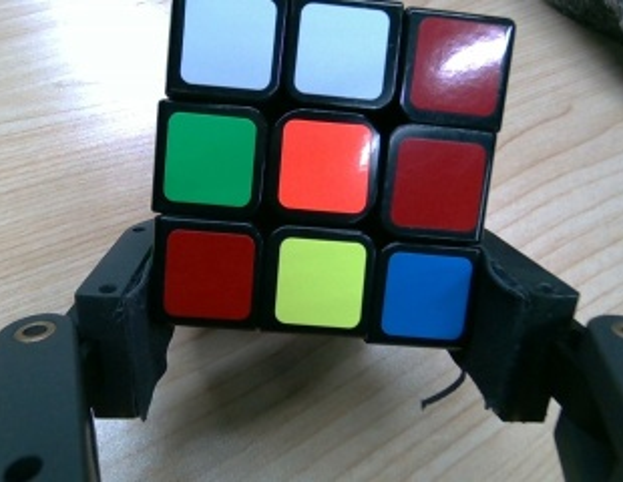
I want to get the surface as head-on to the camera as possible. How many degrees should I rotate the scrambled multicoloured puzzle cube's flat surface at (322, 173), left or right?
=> turn it 7° left
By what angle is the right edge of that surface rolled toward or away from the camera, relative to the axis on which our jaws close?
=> 1° toward
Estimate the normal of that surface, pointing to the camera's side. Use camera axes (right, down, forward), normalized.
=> x=0.10, y=0.09, z=-0.99
